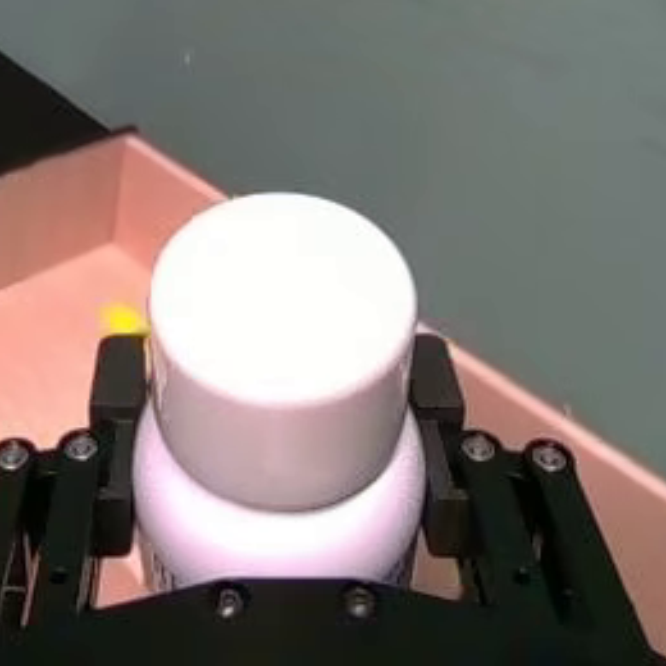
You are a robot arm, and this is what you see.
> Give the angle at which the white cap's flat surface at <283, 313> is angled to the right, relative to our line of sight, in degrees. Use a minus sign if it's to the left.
1
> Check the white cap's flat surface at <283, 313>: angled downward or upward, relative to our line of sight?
Up.
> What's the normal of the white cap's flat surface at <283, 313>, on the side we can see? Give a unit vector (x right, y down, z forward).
x=0.05, y=-0.65, z=-0.76
